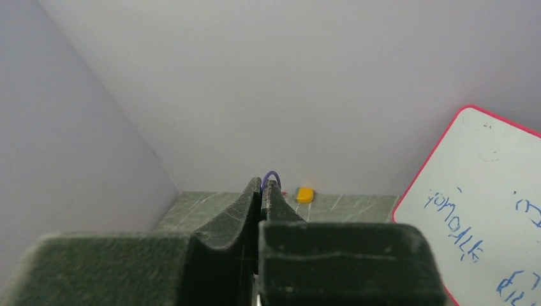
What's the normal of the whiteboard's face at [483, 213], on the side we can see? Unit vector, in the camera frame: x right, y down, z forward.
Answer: x=-0.94, y=-0.20, z=-0.28
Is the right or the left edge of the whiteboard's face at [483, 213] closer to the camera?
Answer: Right.
